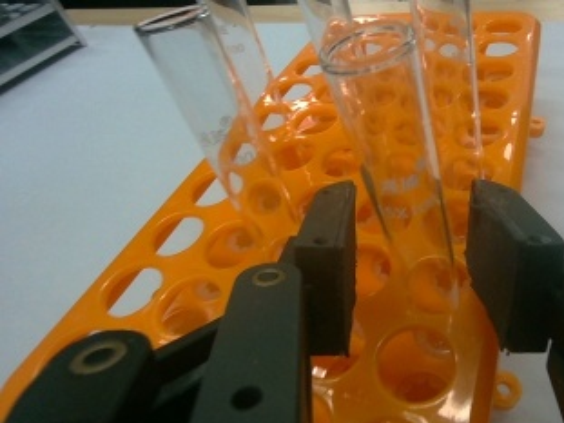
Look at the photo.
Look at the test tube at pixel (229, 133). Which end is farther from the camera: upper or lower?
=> the lower end
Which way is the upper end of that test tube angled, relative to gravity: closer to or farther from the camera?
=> closer to the camera
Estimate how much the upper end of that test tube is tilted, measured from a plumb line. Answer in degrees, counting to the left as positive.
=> -1
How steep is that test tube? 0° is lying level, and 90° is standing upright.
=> 82 degrees
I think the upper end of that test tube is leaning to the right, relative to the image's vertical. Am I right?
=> no
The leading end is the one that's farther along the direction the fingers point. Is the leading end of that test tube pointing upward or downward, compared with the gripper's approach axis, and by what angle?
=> downward by 52 degrees
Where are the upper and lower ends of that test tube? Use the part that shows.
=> (169, 11) and (279, 234)
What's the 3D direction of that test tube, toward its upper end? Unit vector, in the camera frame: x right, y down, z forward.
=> [-0.25, -0.58, -0.78]
